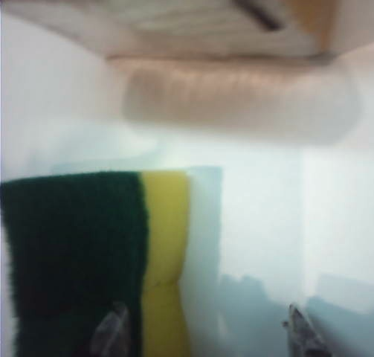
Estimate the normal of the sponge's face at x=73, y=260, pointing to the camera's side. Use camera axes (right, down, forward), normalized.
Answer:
(-0.51, 0.07, -0.86)
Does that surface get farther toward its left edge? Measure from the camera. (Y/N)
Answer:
Y
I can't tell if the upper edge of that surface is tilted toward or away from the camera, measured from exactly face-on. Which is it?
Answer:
toward the camera
